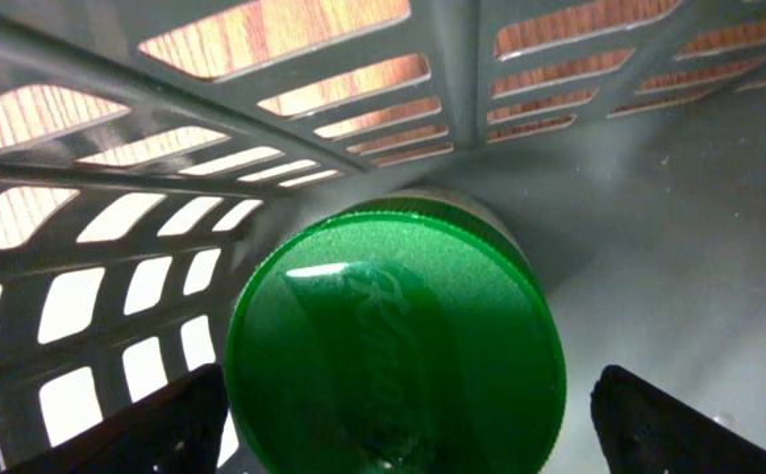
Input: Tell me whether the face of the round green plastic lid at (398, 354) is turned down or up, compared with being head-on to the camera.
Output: Down
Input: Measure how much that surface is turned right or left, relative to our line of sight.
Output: Left by 8 degrees
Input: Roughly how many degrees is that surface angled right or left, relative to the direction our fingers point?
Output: Left by 7 degrees
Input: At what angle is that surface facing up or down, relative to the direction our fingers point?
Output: Up by 18 degrees
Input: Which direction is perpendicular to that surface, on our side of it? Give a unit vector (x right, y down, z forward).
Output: x=-0.17, y=0.13, z=-0.98
